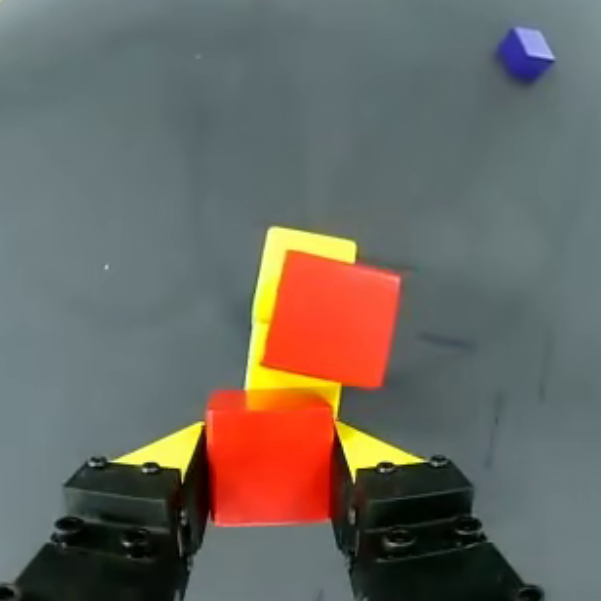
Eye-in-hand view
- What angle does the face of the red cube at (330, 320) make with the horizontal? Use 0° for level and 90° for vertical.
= 1°
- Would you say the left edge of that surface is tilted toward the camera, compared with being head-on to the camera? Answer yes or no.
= yes
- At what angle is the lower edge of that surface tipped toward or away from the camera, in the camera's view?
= toward by 3°
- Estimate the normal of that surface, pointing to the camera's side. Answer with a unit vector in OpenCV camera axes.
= x=0.08, y=-0.10, z=-0.99
